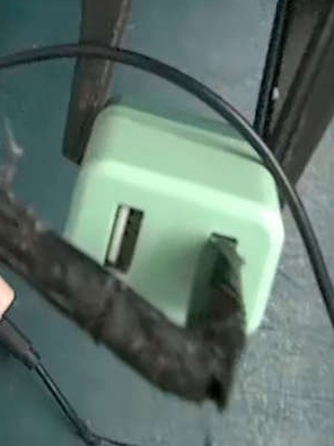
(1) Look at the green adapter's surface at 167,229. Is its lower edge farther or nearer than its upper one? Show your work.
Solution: Normal (right, down, forward): [-0.05, 0.24, -0.97]
Result: farther
